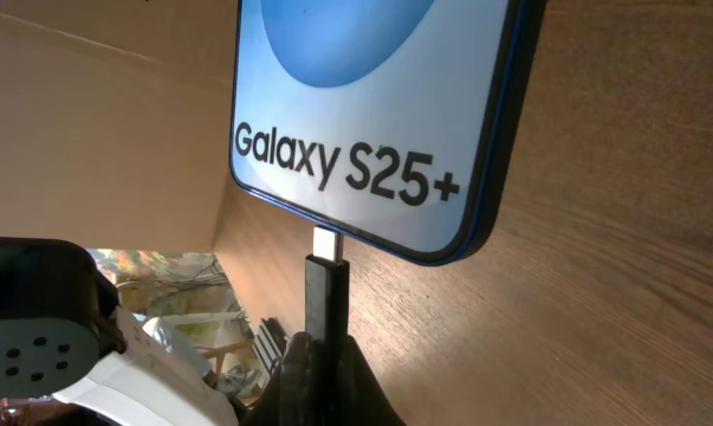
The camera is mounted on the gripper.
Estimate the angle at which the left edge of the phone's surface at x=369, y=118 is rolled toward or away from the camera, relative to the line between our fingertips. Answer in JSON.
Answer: {"direction": "away", "degrees": 45}
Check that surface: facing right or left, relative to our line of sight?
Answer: Left.
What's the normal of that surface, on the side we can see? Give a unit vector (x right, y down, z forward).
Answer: x=-0.66, y=0.06, z=-0.75
